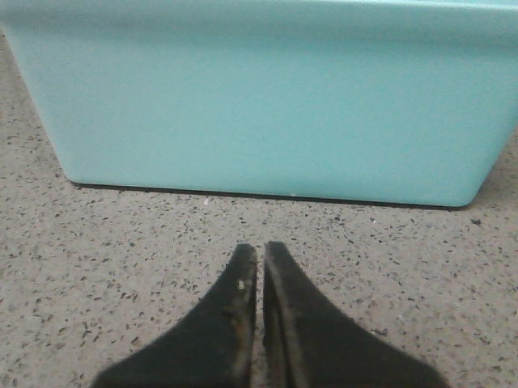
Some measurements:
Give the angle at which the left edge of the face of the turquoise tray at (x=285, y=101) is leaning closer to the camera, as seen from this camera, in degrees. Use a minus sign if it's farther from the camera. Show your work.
Normal (right, down, forward): (-0.07, 0.69, -0.72)
Result: -1

